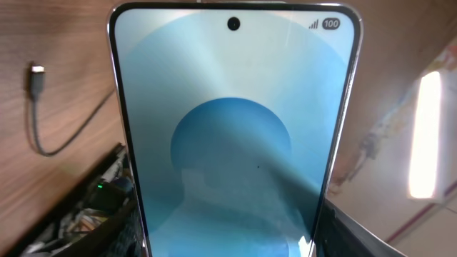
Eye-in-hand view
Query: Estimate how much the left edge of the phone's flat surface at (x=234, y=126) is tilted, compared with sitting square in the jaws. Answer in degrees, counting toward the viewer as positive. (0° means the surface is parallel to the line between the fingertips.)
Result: 0
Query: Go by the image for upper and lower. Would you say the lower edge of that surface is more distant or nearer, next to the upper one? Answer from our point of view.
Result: more distant
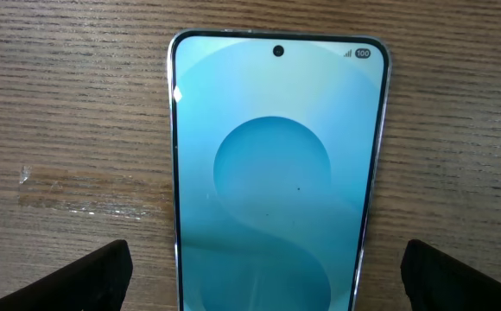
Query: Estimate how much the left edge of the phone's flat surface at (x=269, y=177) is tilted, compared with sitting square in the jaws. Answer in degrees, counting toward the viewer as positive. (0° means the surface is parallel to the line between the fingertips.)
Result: -1
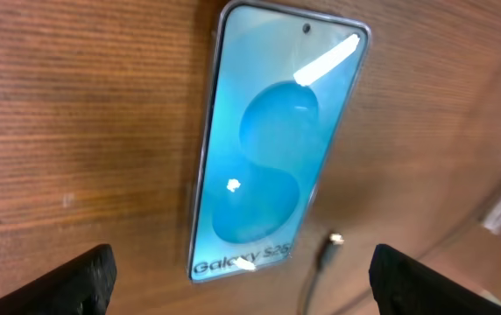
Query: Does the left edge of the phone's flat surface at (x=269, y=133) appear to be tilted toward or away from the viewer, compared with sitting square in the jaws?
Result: toward
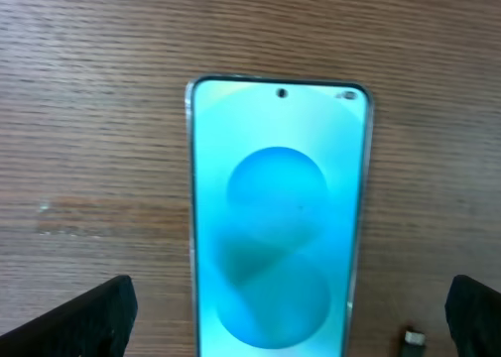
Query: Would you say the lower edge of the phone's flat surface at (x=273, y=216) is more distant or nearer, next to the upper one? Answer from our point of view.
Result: more distant
